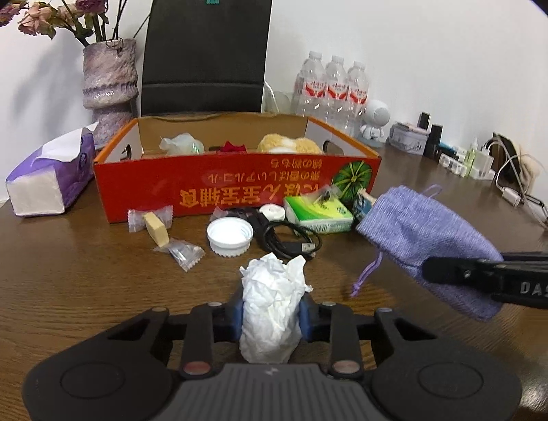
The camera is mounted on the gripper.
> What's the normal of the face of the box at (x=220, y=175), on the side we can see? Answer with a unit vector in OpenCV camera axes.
[0.28, 0.55, -0.79]
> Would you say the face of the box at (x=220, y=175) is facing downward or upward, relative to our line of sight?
downward
